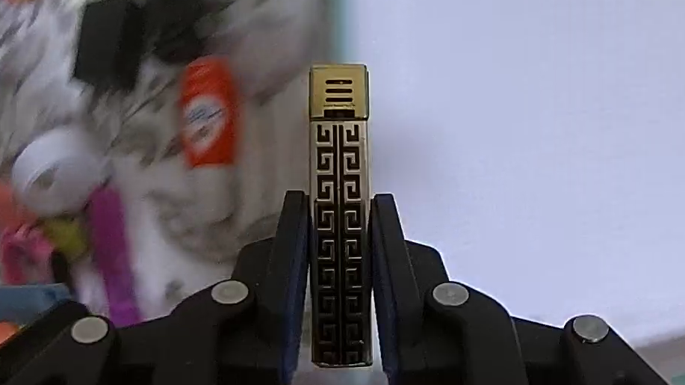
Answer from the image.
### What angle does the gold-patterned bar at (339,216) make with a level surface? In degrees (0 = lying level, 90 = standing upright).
1 degree.

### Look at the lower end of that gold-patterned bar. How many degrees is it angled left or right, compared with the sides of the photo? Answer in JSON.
{"direction": "right", "degrees": 1}

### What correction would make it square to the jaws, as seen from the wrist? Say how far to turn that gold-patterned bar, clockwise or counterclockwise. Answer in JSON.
{"turn": "clockwise", "degrees": 1}

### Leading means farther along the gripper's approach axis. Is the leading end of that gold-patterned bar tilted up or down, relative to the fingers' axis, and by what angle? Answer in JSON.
{"direction": "up", "degrees": 55}

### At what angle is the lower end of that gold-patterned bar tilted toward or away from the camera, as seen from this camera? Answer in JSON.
{"direction": "toward", "degrees": 4}

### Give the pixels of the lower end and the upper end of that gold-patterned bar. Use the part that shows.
(341,366) and (337,64)

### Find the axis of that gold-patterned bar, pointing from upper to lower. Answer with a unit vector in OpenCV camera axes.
(0.02, 0.99, -0.11)

